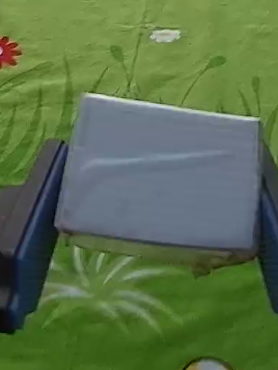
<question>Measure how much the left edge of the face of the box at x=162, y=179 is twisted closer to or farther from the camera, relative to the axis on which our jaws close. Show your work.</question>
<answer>Normal (right, down, forward): [0.07, -0.21, -0.98]
Line between the fingertips: [1.00, 0.01, -0.03]
Result: 6° closer to the camera.</answer>
